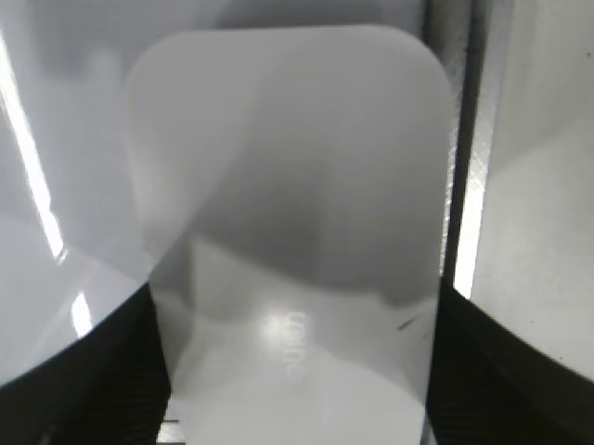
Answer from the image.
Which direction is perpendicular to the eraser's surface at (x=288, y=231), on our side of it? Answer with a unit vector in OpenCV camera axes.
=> (-0.04, 0.39, -0.92)
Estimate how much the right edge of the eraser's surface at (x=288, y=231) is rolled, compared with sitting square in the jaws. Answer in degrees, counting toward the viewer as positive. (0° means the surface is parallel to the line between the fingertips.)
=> 4
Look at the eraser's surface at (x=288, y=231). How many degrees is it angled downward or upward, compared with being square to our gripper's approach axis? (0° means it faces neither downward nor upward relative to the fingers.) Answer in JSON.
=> {"direction": "up", "degrees": 3}
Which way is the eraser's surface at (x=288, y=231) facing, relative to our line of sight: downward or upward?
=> down
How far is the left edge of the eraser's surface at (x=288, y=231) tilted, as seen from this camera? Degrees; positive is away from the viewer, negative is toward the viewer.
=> 4
